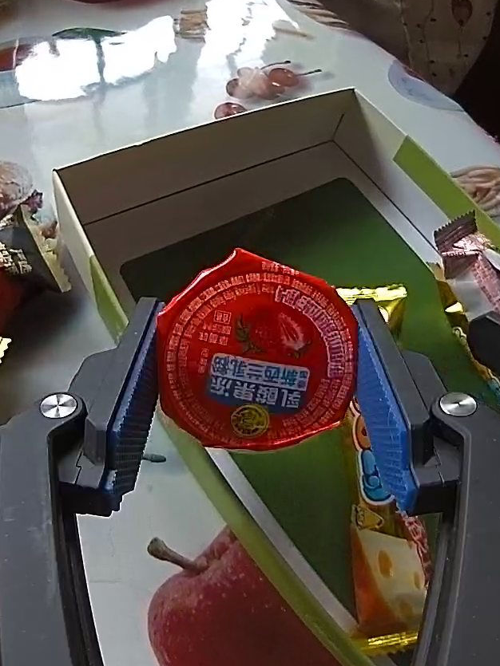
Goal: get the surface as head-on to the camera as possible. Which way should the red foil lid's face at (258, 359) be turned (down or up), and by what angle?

turn it up by 9°

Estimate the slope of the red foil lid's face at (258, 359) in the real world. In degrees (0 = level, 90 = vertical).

33°

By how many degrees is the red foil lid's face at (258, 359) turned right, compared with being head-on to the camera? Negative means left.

3

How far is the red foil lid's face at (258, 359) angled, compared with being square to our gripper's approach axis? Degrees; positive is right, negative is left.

2

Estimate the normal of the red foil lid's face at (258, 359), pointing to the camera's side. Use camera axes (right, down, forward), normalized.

(0.04, 0.11, -0.99)

